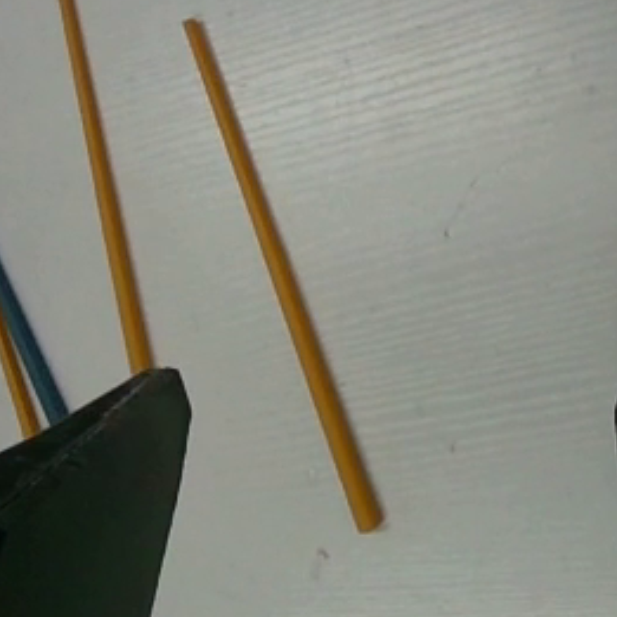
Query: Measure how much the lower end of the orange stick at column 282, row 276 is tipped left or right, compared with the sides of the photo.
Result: 20° right.
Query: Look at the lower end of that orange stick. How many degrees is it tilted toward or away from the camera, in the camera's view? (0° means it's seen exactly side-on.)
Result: 8° toward the camera.
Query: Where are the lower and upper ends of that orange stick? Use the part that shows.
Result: column 373, row 530 and column 190, row 19
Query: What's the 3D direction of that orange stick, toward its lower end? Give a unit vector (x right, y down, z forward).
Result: x=0.34, y=0.94, z=-0.08
